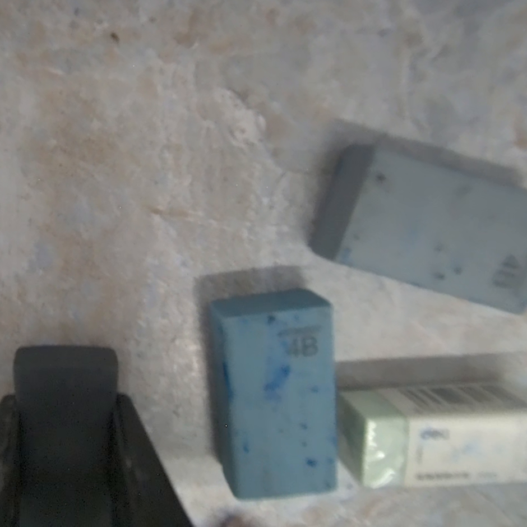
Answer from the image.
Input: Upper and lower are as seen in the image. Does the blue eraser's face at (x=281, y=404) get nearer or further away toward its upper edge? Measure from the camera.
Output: nearer
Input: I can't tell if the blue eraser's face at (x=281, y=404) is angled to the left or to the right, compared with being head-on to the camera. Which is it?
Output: right
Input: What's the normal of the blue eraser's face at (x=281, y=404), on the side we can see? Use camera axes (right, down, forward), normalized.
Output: x=0.42, y=0.31, z=-0.86
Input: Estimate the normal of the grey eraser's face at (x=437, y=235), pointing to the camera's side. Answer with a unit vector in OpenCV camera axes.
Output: x=0.43, y=0.30, z=-0.85
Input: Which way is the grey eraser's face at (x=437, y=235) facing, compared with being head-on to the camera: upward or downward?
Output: down
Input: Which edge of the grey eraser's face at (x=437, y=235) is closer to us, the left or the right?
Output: left
